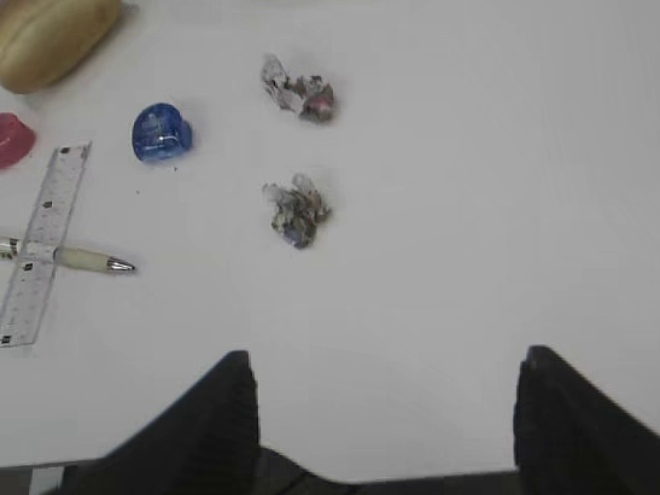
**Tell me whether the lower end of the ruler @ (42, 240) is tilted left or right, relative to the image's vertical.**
Left

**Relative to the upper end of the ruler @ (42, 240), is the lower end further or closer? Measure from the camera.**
Closer

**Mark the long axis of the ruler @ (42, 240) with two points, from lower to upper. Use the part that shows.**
(9, 348) and (74, 138)

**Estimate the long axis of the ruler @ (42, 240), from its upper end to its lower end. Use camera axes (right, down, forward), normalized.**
[-0.07, 0.90, -0.43]

